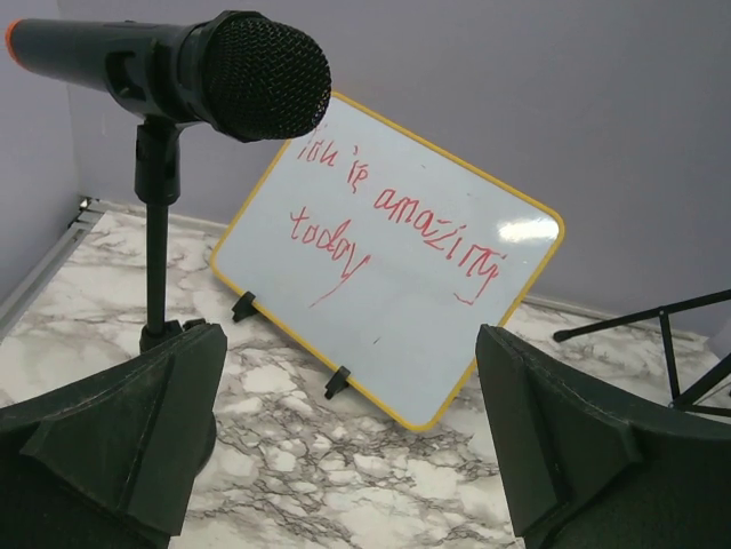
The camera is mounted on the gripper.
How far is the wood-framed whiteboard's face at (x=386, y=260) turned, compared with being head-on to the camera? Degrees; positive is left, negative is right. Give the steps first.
Normal (right, down, forward): (-0.28, -0.17, -0.95)
Result: 14
